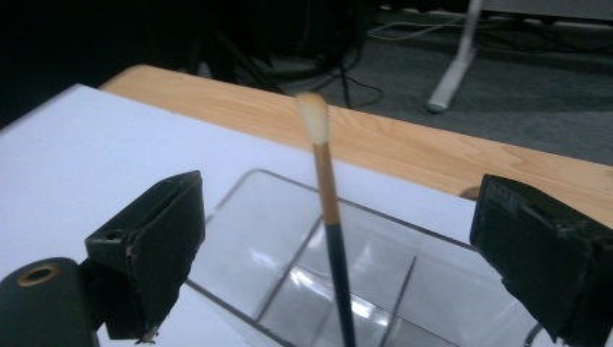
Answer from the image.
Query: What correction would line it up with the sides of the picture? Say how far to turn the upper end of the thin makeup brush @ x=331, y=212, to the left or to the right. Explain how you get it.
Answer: Ends: upper x=313, y=91; lower x=351, y=346
Result: turn it 8 degrees right
